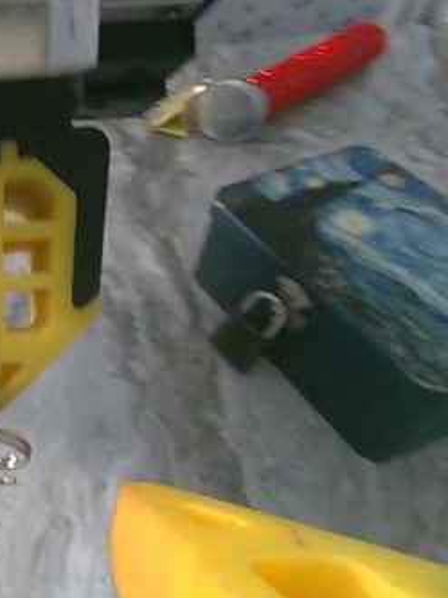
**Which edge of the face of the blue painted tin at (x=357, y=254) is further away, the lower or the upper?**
The upper edge

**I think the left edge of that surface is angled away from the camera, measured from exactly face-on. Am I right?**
No

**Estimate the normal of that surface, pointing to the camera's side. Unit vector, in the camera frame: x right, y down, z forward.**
x=0.23, y=-0.67, z=-0.71

